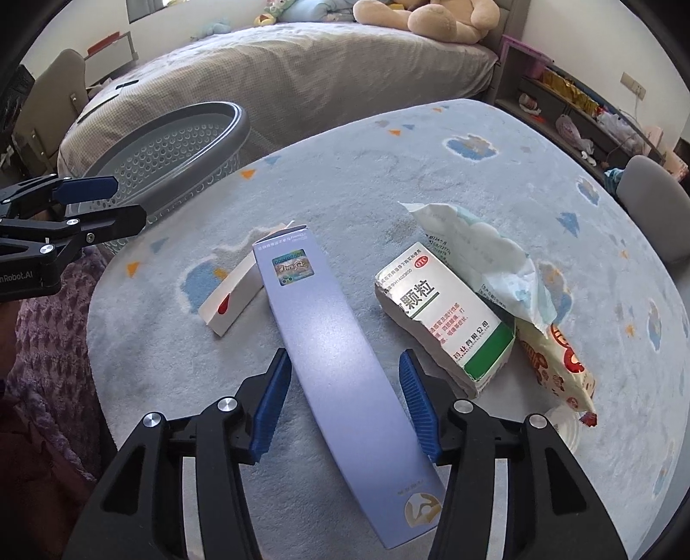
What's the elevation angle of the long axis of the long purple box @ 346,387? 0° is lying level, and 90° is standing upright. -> 0 degrees
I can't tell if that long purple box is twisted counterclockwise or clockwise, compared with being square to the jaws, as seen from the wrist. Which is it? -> CCW
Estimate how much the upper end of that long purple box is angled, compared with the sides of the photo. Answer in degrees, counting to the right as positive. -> -25
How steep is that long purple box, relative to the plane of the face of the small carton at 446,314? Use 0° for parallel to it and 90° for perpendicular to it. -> 1 degree
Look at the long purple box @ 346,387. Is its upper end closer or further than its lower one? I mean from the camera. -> Further
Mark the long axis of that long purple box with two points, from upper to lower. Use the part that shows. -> 280,231 and 421,535
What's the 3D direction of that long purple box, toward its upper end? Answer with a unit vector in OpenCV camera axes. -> x=-0.41, y=-0.80, z=0.45
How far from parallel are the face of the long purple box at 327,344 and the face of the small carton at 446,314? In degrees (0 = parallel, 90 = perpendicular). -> 6 degrees
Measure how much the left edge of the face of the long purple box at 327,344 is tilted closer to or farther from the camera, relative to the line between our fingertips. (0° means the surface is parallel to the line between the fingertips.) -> Closer by 1 degree
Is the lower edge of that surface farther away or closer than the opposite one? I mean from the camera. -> Closer
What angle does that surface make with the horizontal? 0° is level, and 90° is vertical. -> 3 degrees
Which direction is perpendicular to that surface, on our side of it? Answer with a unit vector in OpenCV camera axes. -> x=0.01, y=-0.47, z=-0.88
